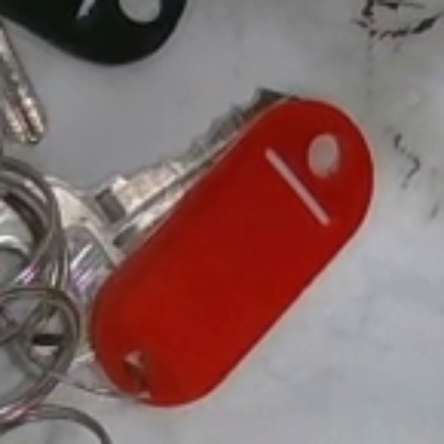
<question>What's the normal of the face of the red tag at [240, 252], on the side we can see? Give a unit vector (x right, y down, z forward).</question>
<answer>(0.33, -0.04, -0.94)</answer>
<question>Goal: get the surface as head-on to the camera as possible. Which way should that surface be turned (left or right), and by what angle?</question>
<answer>Turn it left by 20 degrees.</answer>
